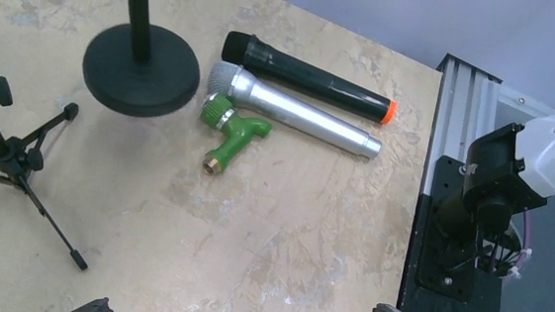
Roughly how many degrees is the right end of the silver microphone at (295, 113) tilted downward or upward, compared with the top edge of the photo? 25 degrees down
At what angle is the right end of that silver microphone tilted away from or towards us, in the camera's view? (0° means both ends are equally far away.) 6 degrees away
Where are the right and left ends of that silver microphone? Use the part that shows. (378, 152) and (210, 73)
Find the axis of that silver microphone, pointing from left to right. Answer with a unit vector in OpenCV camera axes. x=0.91, y=0.40, z=0.11
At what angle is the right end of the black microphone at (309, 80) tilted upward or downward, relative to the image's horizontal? 24 degrees down
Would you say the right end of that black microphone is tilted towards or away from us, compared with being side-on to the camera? away
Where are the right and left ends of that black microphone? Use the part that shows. (392, 117) and (224, 42)
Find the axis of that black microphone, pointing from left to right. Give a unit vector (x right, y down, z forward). x=0.92, y=0.36, z=0.16
